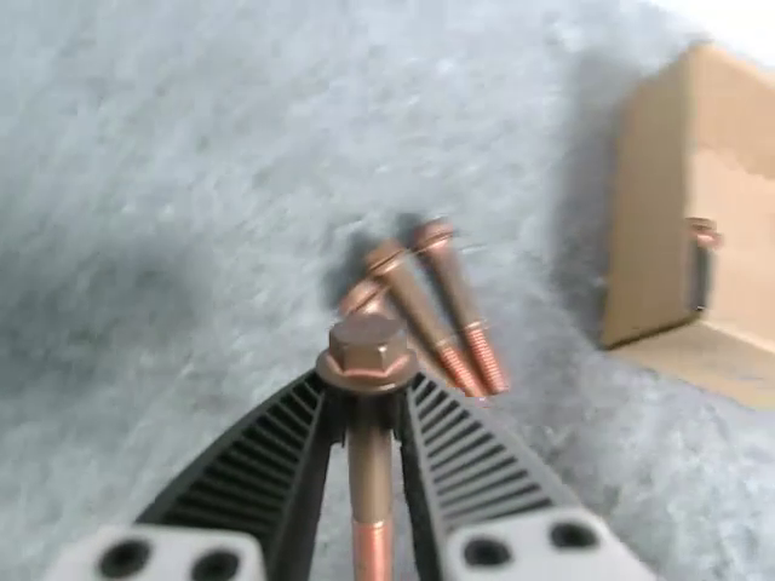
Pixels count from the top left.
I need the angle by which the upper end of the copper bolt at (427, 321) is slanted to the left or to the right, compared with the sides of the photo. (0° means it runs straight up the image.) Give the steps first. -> Ends: upper (377, 245); lower (479, 399)
Result: left by 33°
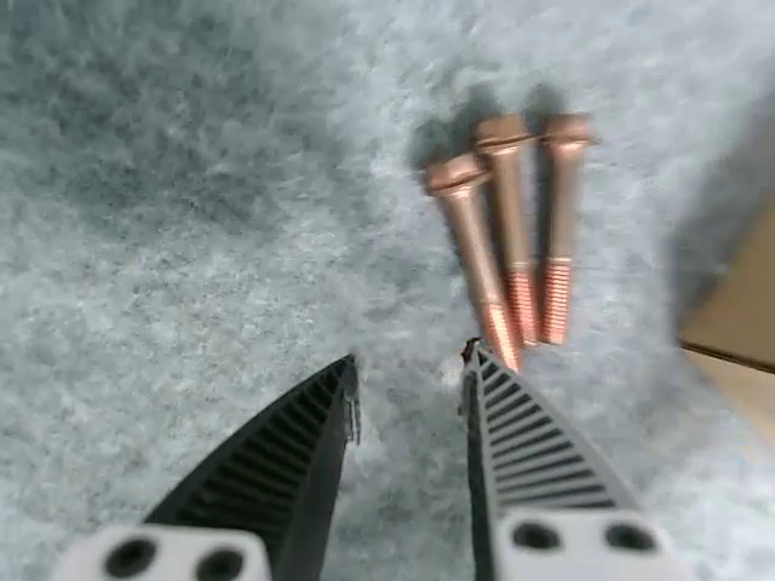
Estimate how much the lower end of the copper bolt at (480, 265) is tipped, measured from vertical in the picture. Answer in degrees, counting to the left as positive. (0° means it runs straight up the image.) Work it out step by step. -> Ends: lower (510, 370); upper (450, 159)
Result: -16
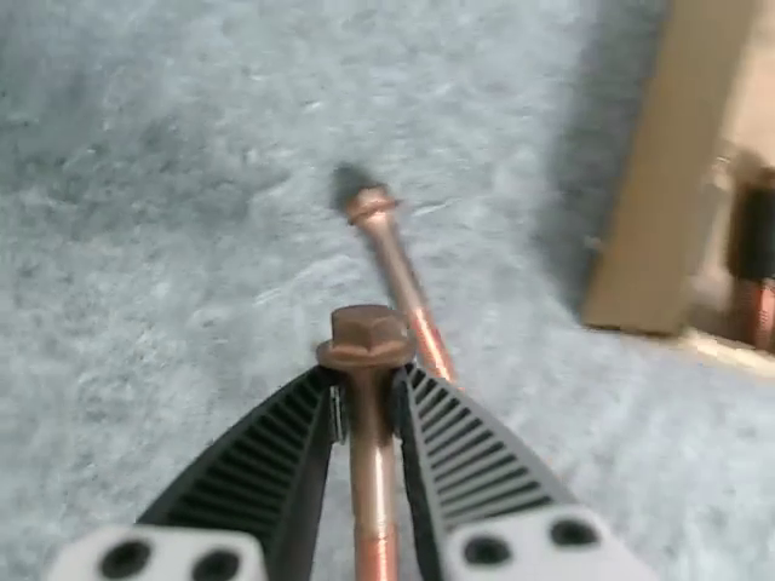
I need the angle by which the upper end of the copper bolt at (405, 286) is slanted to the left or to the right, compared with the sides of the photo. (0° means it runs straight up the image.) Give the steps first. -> Ends: upper (363, 188); lower (447, 384)
Result: left by 23°
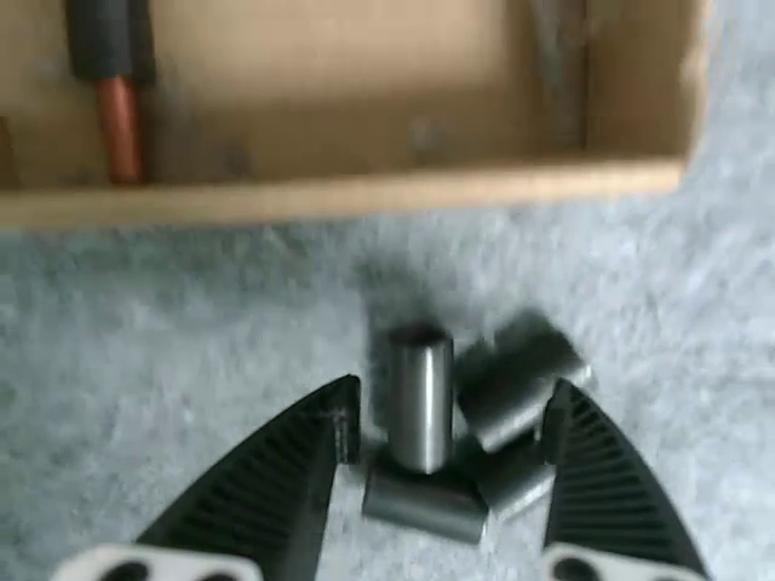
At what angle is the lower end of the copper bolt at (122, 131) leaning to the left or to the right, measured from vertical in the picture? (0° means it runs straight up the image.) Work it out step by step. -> Ends: lower (128, 184); upper (115, 76)
Result: right by 6°
